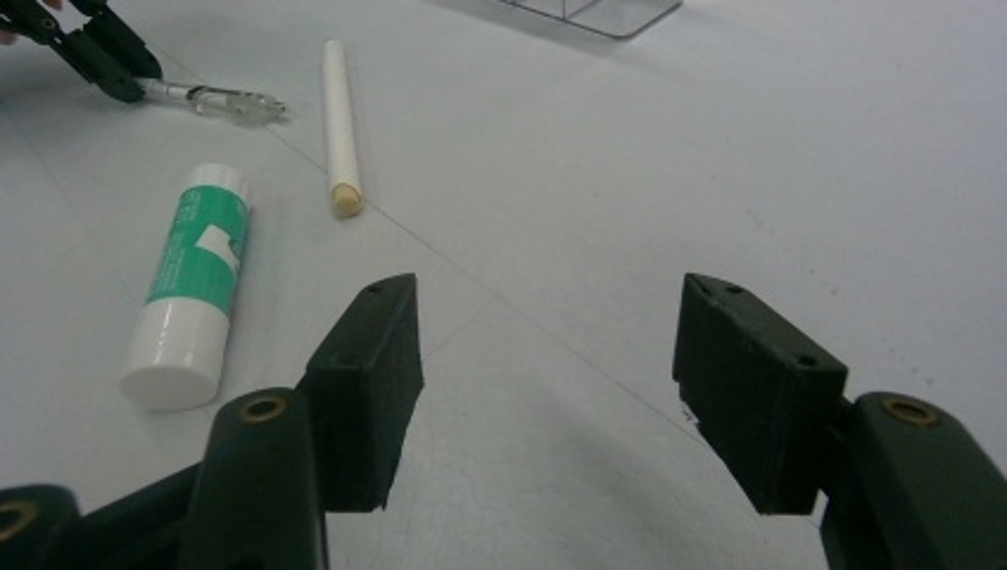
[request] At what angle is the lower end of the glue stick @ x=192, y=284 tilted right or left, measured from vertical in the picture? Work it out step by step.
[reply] Ends: lower x=158, y=410; upper x=225, y=166
Result: Left by 15°
